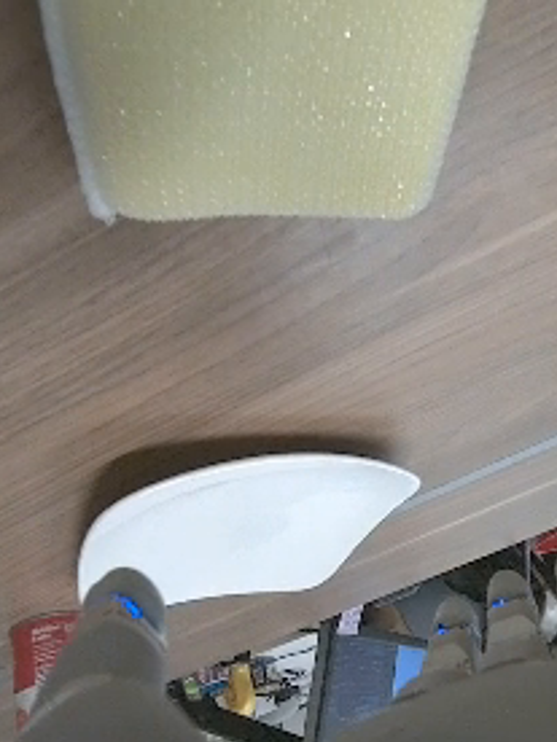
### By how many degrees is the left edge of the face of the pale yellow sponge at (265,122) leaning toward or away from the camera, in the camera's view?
toward by 8°

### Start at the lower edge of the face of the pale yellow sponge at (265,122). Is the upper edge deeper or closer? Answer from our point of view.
closer

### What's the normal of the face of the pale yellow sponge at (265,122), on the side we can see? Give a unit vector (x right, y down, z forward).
x=0.14, y=0.73, z=-0.67

